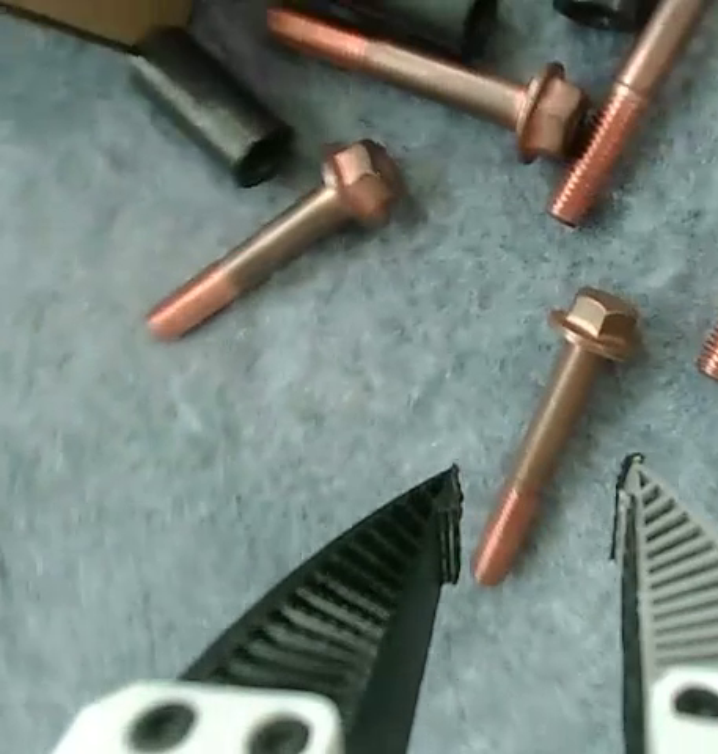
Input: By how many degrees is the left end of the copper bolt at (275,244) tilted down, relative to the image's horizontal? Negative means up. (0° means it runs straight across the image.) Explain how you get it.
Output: Ends: left (153,334); right (391,159)
Result: 36
